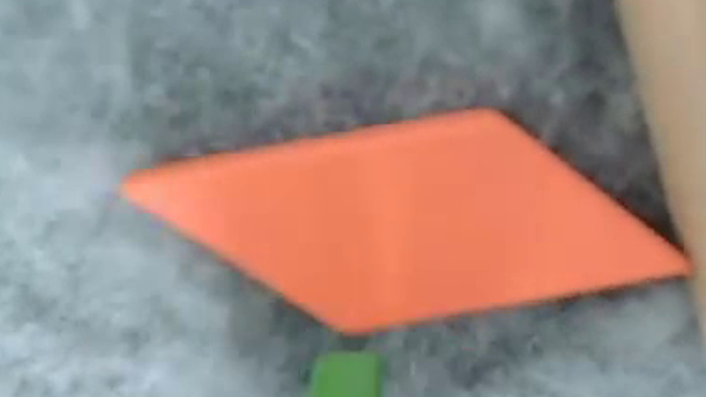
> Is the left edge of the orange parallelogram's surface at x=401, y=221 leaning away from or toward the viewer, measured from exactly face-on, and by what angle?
0°
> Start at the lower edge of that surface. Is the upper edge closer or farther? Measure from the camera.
closer
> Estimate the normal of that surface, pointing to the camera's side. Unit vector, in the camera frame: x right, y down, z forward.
(-0.05, 0.28, -0.96)
